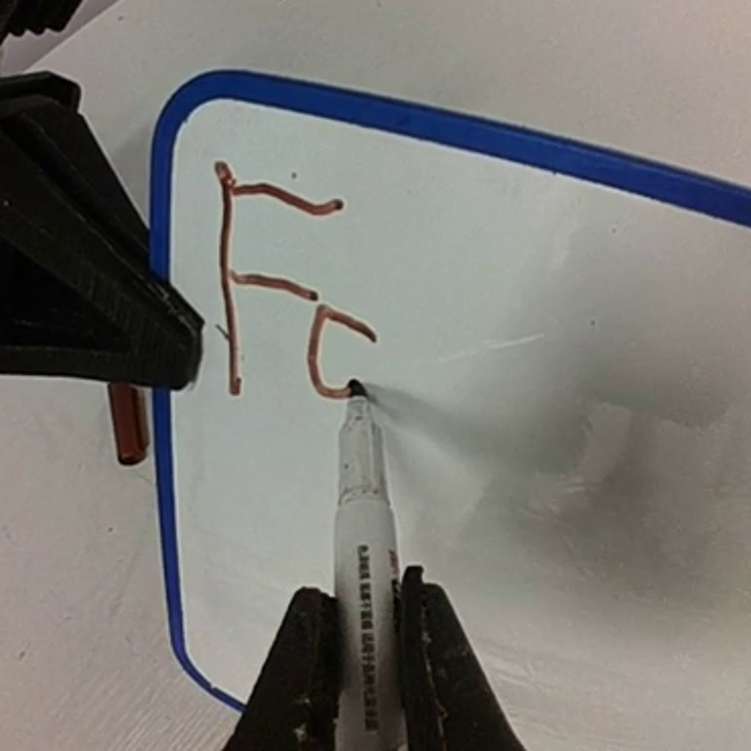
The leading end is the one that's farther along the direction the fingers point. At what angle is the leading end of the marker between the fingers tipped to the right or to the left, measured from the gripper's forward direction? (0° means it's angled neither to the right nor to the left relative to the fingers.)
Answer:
1 degree left
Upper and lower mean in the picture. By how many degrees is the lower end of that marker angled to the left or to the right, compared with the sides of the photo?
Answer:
2 degrees right
